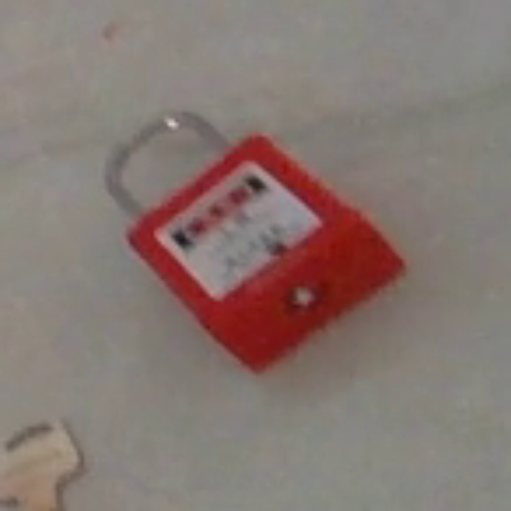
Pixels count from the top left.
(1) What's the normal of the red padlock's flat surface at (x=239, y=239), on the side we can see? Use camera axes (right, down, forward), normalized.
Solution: [-0.47, -0.56, -0.68]
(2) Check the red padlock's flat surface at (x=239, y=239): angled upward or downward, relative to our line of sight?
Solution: Up.
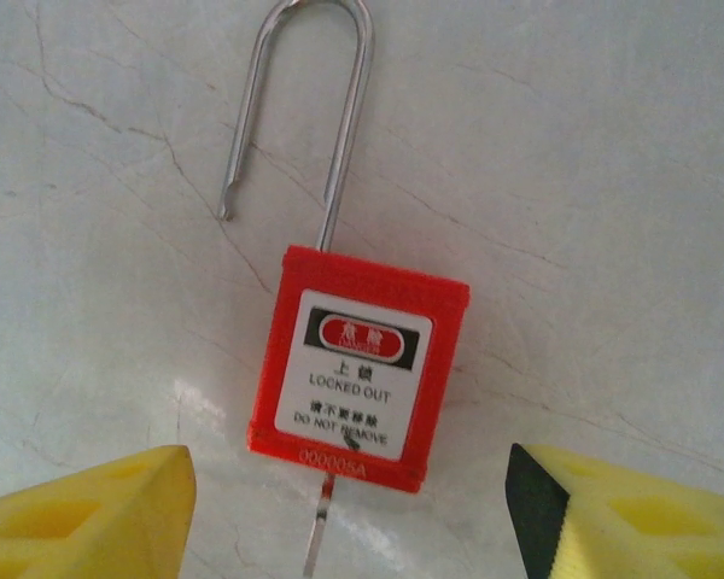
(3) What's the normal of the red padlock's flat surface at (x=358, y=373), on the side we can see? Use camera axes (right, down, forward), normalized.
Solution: [-0.06, 0.06, -1.00]
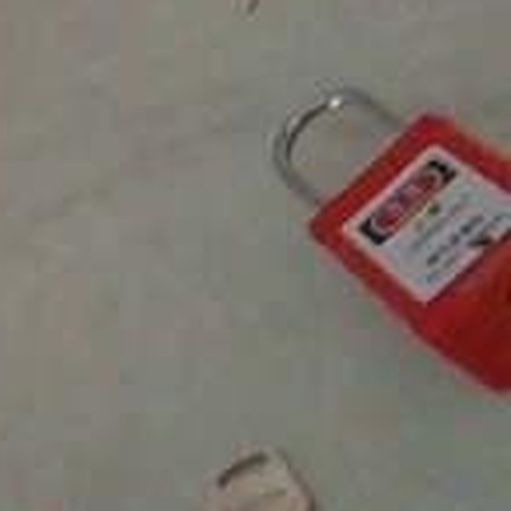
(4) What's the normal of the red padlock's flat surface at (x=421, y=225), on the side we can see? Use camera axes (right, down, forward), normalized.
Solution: [-0.62, -0.49, -0.61]
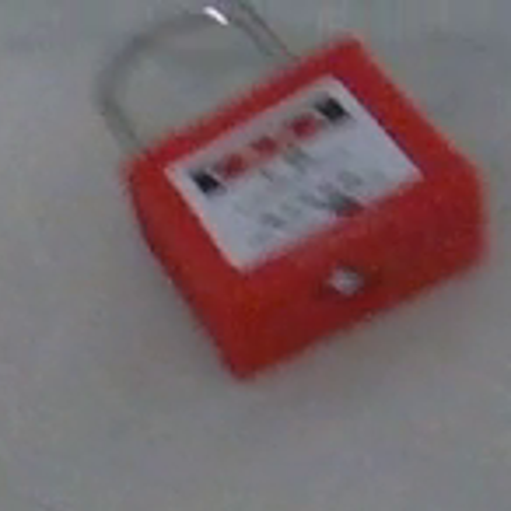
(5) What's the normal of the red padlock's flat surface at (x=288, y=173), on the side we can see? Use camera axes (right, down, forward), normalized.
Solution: [-0.20, -0.67, -0.71]
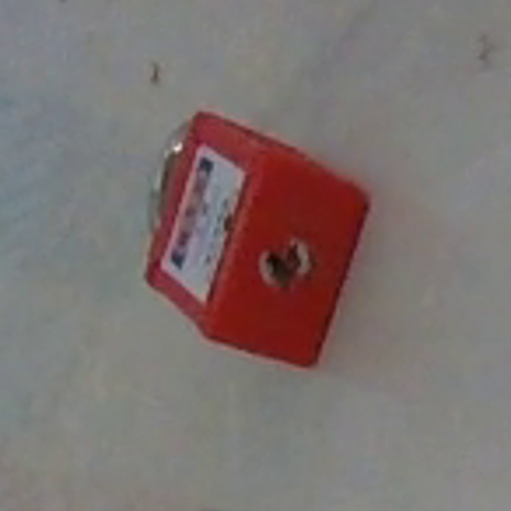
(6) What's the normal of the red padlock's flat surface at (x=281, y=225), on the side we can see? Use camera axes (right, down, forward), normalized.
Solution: [0.24, 0.19, -0.95]
